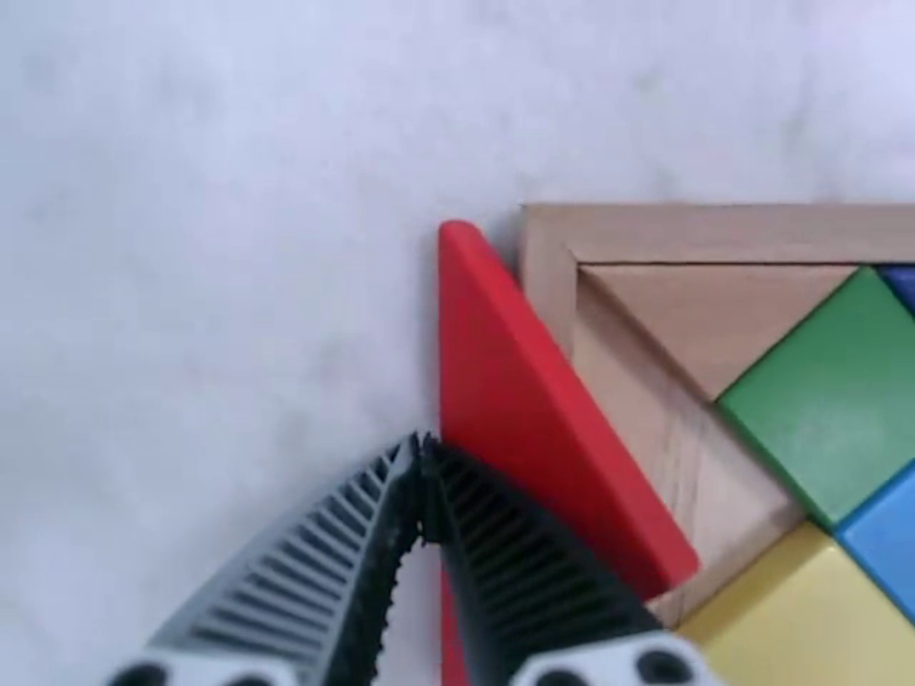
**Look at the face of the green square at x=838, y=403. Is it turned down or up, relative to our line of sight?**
Down.

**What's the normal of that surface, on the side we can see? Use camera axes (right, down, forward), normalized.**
(0.03, 0.22, -0.98)

